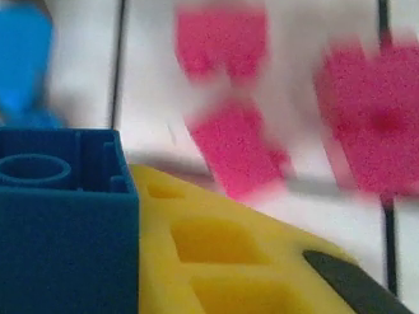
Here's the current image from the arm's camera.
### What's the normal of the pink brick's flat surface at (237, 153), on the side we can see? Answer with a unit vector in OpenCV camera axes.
(0.00, 0.00, -1.00)

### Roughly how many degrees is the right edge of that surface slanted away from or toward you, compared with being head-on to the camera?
away by 3 degrees

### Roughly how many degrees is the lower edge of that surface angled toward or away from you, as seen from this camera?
0 degrees

